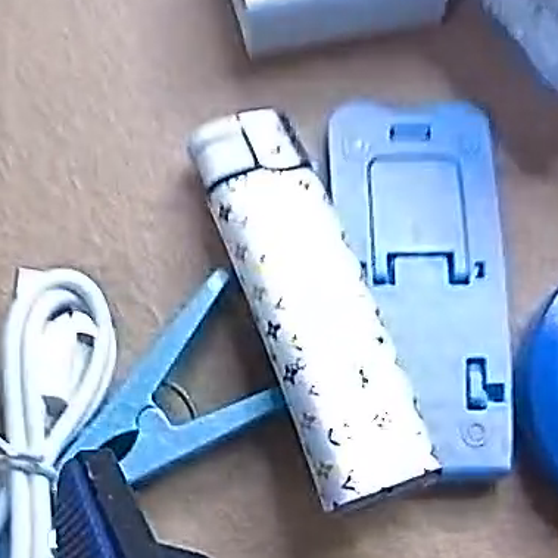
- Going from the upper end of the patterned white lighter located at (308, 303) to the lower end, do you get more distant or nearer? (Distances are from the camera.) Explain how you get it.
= Ends: lower (381, 496); upper (224, 114)
Axis, upper to lower (right, down, forward): x=0.36, y=0.84, z=-0.39
Result: nearer
